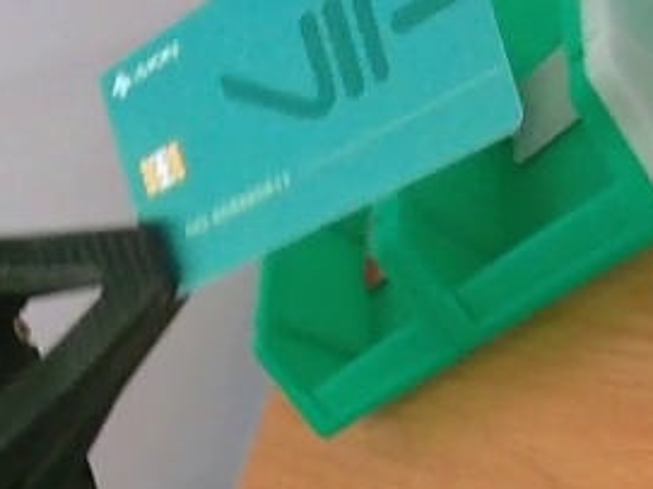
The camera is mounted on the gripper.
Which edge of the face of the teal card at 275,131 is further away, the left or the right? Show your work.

Normal (right, down, forward): (-0.46, -0.17, -0.87)
Result: The left edge.

